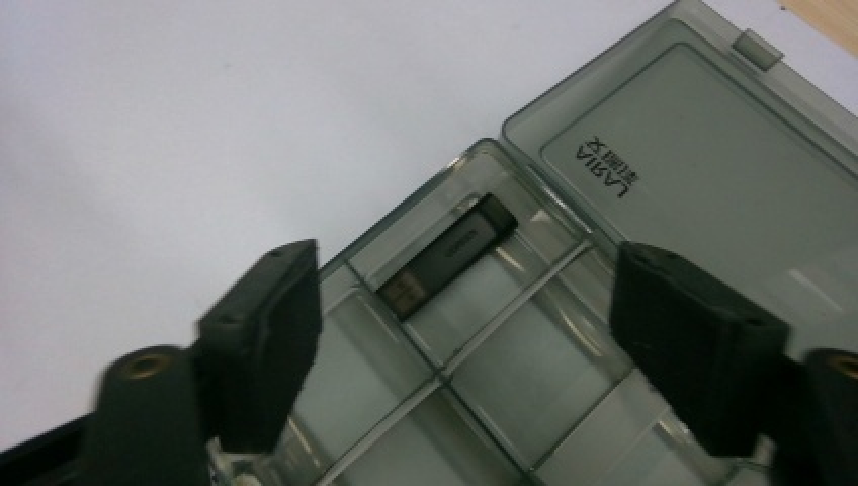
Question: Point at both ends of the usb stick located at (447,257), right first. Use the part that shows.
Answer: (506,207) and (389,307)

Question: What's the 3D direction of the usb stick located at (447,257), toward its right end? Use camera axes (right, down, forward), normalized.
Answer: [0.76, -0.64, 0.10]

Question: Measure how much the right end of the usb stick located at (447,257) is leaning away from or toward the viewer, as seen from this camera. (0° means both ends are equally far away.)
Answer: Away by 6 degrees

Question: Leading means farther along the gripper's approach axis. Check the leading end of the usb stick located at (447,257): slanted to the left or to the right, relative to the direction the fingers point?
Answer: Right

